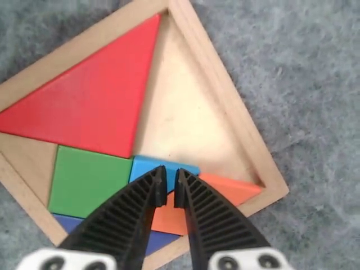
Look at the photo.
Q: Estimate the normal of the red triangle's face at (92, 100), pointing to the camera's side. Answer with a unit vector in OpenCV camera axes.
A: x=0.06, y=0.19, z=-0.98
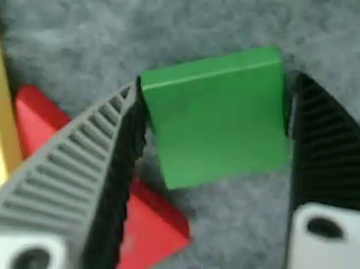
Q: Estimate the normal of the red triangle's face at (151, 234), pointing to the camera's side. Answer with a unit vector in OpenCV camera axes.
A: x=0.07, y=0.60, z=-0.80
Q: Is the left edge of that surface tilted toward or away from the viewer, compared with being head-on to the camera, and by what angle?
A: Toward by 2°.
